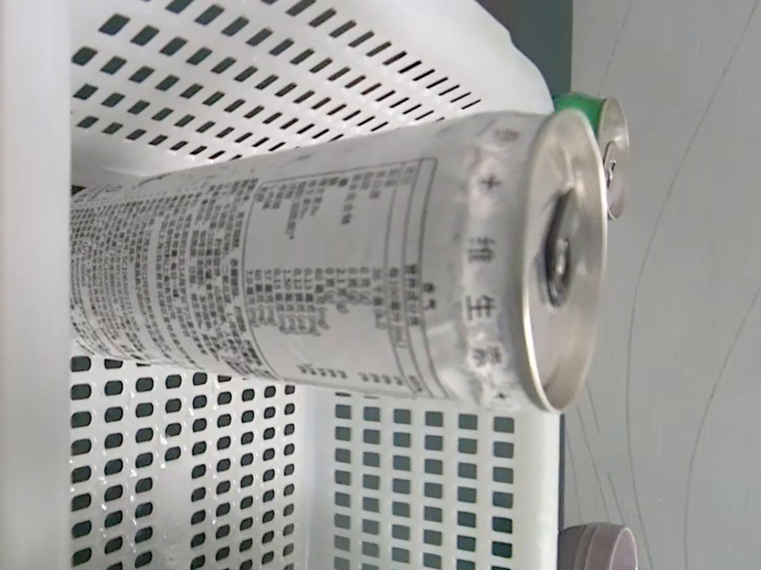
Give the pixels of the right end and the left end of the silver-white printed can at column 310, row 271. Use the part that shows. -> column 604, row 264 and column 70, row 276
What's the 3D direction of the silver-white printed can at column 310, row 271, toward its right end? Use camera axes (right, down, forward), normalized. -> [0.91, 0.01, -0.40]
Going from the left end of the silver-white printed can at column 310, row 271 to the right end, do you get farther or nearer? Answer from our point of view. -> Nearer
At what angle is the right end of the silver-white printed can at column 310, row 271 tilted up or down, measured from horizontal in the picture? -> 1 degree up
